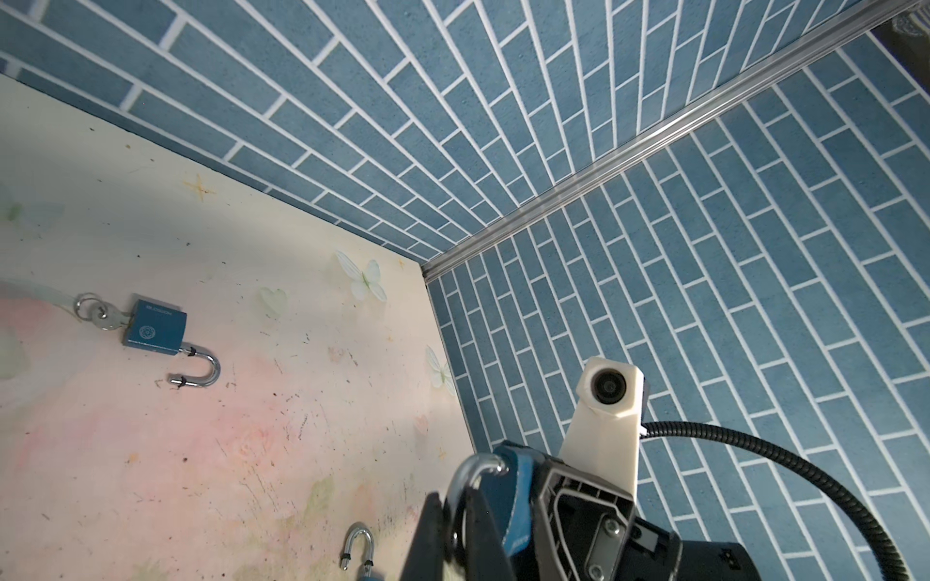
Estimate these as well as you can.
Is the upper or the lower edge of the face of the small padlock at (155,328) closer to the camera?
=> Lower.
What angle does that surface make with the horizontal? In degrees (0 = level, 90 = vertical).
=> 1°.
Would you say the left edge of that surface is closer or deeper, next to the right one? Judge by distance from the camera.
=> Closer.
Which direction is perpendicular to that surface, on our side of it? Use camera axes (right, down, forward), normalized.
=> [0.83, -0.42, -0.36]
